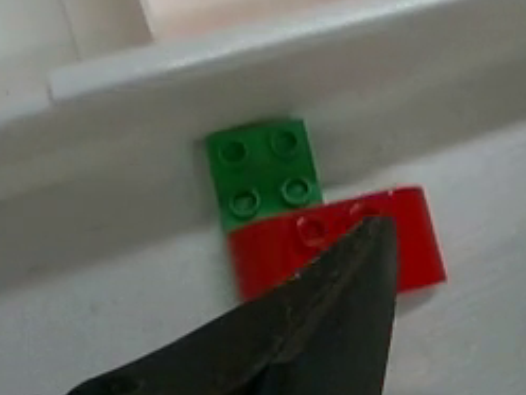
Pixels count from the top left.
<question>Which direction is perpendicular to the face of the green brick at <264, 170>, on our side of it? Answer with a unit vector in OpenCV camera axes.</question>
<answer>x=0.04, y=-0.18, z=-0.98</answer>
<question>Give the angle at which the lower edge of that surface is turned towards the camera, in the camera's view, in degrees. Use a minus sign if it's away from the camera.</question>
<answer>12</answer>
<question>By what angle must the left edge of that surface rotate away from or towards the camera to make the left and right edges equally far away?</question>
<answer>turn it 3 deg away from the camera</answer>
